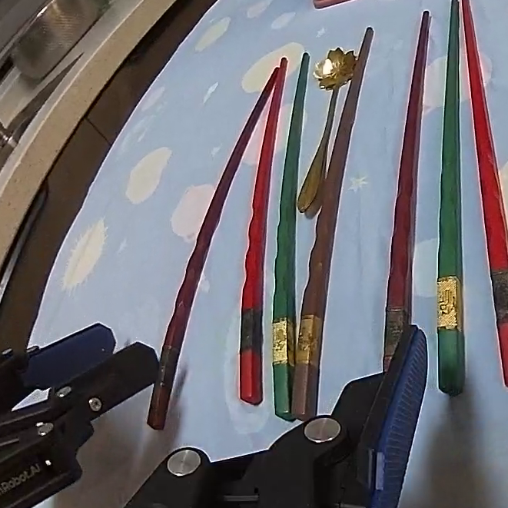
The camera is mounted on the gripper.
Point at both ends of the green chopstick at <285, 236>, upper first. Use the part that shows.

<307, 52> and <285, 420>

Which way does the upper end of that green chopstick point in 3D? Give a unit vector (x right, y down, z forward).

x=0.09, y=-0.79, z=0.60

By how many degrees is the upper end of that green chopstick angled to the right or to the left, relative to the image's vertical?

Right by 3°.

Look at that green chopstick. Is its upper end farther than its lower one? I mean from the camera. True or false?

True.

